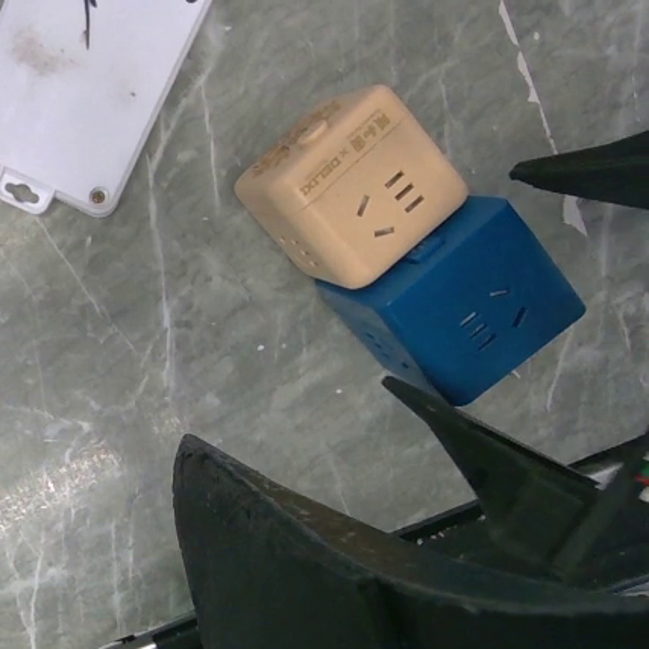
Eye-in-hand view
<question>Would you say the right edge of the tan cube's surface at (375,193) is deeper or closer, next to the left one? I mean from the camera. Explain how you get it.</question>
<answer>Normal (right, down, forward): x=0.40, y=0.22, z=-0.89
Result: deeper</answer>
